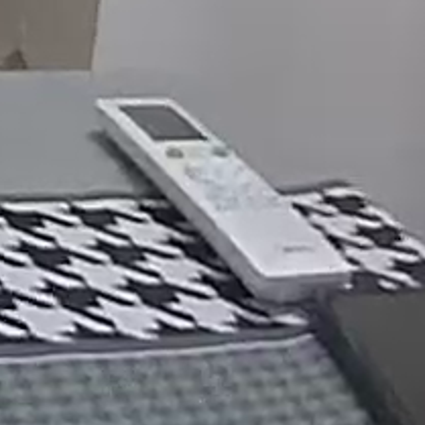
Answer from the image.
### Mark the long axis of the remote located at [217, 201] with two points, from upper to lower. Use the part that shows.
[109, 87] and [319, 318]

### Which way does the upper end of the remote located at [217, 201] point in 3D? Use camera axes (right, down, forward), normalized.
(-0.45, -0.45, 0.77)

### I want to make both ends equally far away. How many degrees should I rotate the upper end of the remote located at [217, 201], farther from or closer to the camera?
turn it closer to the camera by 52°

